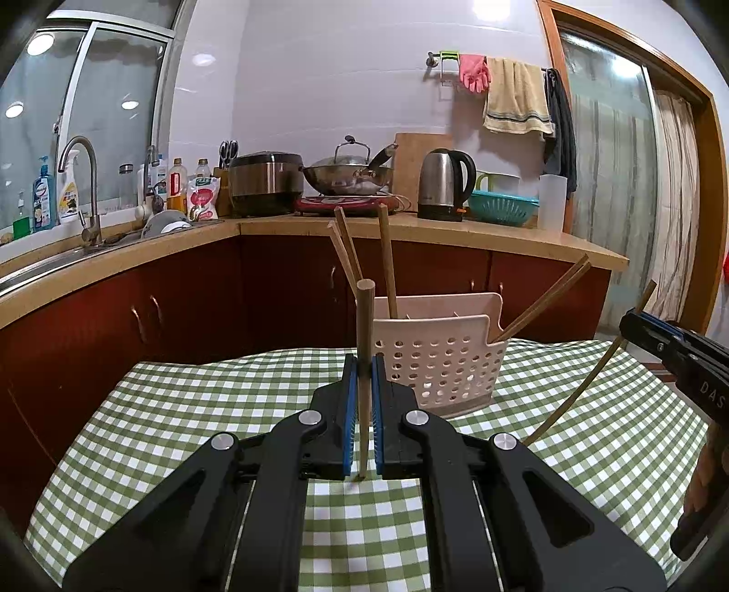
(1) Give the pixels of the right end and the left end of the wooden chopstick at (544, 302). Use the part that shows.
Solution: (589, 258) and (495, 343)
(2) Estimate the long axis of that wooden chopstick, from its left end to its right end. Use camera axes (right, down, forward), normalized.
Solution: x=0.47, y=-0.63, z=-0.63
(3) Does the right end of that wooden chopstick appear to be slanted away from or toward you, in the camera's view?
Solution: toward
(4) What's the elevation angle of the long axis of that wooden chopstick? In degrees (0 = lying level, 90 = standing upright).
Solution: 55 degrees
